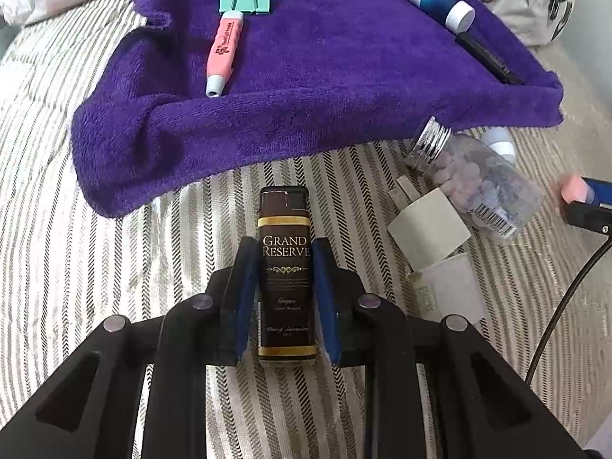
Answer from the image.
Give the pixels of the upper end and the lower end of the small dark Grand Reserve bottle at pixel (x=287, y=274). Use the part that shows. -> (x=288, y=185) and (x=286, y=361)
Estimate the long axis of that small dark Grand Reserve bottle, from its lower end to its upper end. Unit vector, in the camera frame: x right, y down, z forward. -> x=-0.01, y=-0.96, z=0.28
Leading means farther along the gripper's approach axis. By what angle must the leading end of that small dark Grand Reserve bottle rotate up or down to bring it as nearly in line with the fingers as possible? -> turn it down by 47°
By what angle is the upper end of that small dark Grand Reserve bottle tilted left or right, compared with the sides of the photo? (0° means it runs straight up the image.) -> right by 1°
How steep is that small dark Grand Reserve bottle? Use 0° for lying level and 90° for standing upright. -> 2°
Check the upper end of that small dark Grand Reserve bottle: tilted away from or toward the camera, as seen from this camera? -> away
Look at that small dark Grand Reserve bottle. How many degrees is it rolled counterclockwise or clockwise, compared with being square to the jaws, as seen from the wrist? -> clockwise by 1°
